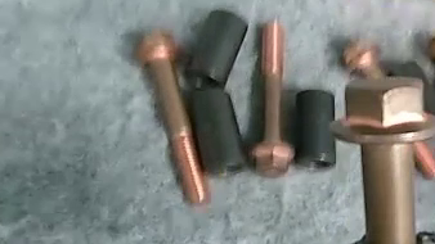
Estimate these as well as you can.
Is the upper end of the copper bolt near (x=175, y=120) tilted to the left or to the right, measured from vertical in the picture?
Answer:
to the left
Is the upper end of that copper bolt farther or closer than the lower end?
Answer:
farther
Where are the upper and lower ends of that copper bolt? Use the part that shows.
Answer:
(x=151, y=31) and (x=197, y=205)
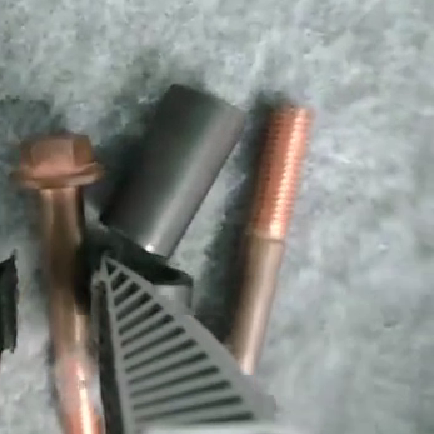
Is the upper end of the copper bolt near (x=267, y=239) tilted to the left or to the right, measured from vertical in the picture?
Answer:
to the right
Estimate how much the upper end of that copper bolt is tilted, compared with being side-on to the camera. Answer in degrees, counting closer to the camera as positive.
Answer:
2
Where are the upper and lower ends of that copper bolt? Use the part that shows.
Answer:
(x=292, y=106) and (x=242, y=372)
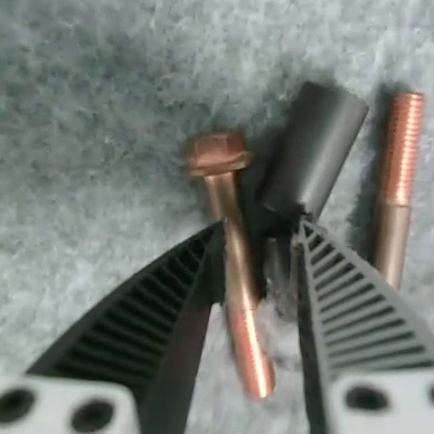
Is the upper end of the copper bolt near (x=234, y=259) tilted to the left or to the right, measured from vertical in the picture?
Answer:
to the left
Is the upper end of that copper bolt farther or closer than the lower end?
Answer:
closer
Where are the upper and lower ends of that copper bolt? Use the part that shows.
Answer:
(x=215, y=133) and (x=256, y=399)
